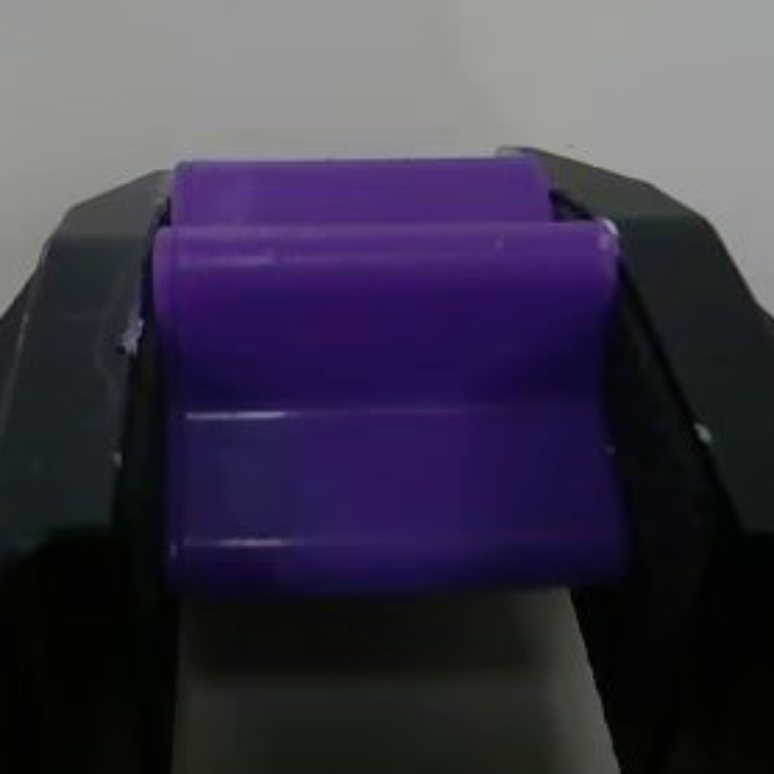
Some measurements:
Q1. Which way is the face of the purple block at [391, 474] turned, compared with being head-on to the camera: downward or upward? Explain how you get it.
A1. Normal (right, down, forward): x=0.08, y=-0.36, z=-0.93
Result: up

